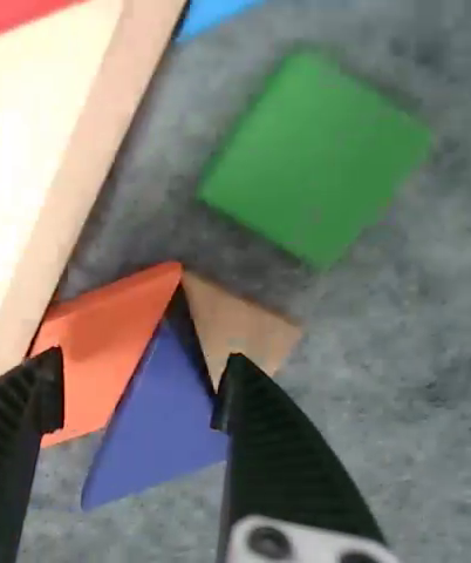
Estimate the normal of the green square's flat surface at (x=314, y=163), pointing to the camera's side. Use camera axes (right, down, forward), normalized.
x=0.20, y=0.42, z=-0.89
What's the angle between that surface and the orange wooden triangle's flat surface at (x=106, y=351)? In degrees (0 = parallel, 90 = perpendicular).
3 degrees
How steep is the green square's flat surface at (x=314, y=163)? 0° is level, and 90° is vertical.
2 degrees
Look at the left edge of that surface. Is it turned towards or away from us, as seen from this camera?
towards
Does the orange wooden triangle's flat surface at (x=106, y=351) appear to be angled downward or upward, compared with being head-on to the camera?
down
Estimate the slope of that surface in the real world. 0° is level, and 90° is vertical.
1 degree
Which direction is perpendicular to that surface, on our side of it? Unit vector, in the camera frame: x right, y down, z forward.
x=0.21, y=0.46, z=-0.86
